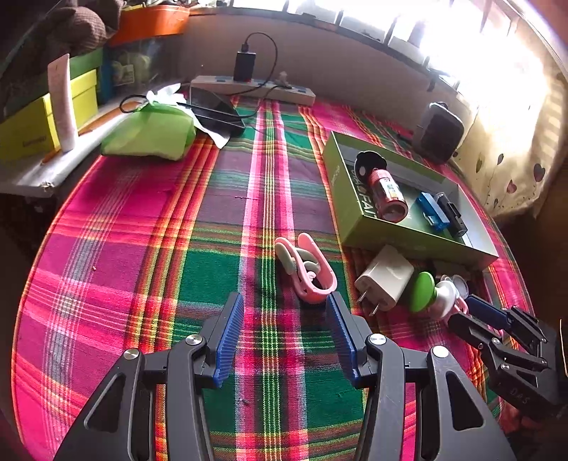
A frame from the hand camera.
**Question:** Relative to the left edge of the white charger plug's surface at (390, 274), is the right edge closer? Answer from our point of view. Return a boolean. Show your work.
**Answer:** Normal (right, down, forward): x=0.16, y=-0.61, z=-0.78
Result: False

